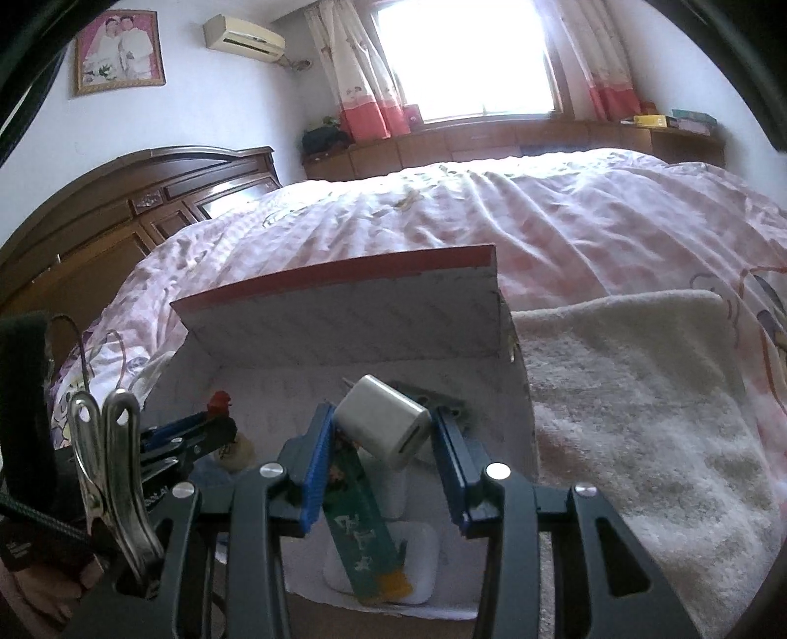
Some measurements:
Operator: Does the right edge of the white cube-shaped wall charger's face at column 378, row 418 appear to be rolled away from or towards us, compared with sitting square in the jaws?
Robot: Towards
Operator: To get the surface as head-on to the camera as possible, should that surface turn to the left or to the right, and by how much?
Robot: Turn it 18 degrees right
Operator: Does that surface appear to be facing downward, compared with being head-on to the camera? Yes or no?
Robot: No
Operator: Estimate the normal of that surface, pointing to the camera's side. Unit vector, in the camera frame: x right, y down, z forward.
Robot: [-0.26, -0.57, -0.78]
